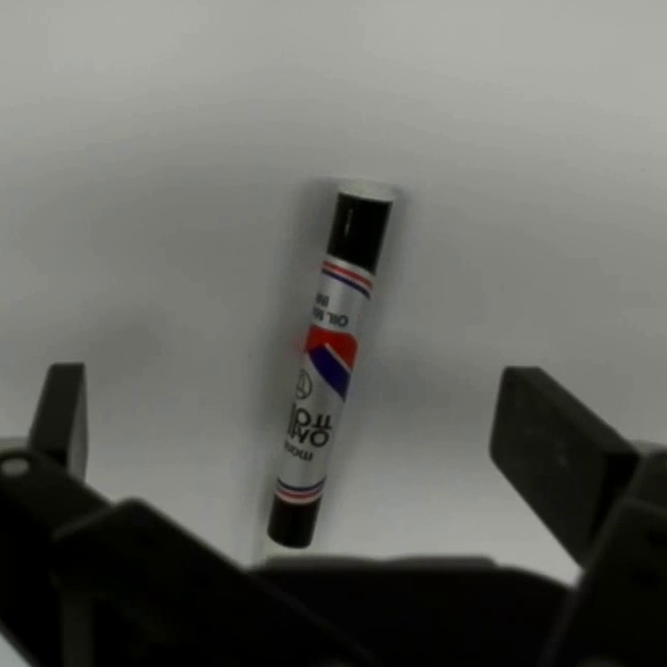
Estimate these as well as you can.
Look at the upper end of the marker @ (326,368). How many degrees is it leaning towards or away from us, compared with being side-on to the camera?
18° towards us.
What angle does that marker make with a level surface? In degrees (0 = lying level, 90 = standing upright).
1°.
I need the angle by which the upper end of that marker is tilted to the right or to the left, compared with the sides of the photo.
13° to the right.
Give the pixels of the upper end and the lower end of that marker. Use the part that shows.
(370,182) and (282,558)
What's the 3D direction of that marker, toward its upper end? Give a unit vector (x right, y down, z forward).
[0.22, -0.94, -0.24]
